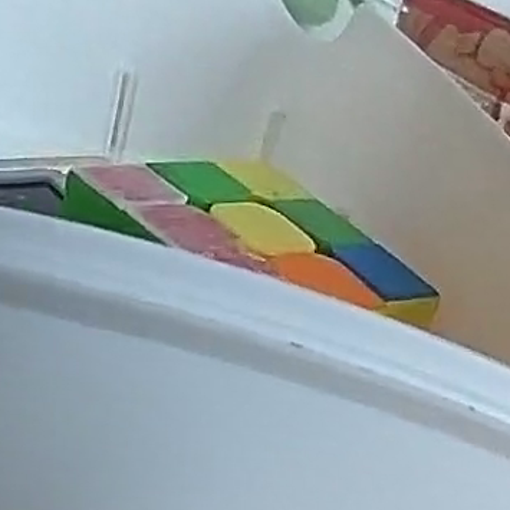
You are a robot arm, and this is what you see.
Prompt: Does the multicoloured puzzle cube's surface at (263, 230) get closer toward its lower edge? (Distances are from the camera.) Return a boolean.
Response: True

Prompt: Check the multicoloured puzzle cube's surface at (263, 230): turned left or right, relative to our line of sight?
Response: Right

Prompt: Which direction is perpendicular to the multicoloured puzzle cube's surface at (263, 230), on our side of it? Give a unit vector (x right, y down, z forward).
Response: x=0.28, y=-0.85, z=-0.43

